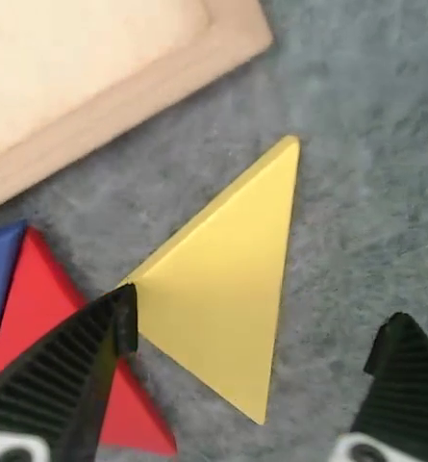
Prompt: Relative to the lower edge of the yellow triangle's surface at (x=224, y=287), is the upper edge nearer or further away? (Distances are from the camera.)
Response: nearer

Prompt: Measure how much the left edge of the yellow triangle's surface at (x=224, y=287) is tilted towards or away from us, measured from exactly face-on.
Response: 14° towards

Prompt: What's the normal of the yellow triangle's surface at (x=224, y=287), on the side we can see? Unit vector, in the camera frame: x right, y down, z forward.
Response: [0.19, 0.43, -0.88]

